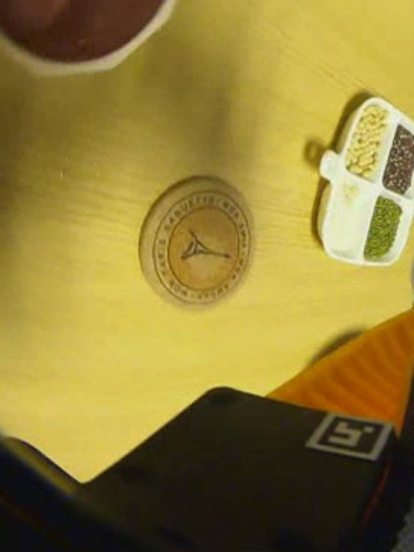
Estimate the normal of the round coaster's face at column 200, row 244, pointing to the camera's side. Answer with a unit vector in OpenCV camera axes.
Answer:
x=0.65, y=0.23, z=-0.73
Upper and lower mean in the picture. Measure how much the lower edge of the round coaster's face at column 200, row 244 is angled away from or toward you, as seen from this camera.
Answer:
15 degrees away from me
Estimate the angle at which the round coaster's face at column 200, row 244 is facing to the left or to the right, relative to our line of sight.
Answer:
40 degrees to the right
